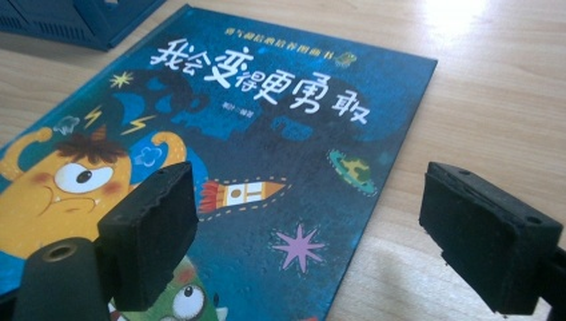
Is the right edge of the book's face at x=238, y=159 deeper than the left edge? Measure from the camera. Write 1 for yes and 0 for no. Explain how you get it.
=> Normal (right, down, forward): [-0.12, -0.57, -0.82]
Result: 0
